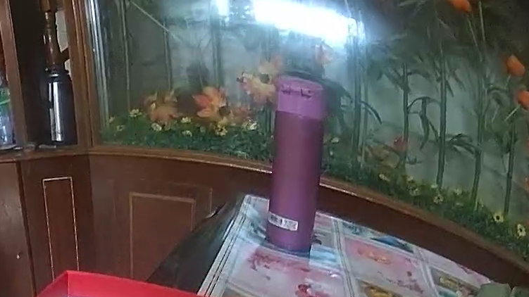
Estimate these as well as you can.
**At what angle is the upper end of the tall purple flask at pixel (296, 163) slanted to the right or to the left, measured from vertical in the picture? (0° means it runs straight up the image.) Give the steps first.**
Ends: upper (298, 78); lower (287, 249)
Result: right by 4 degrees

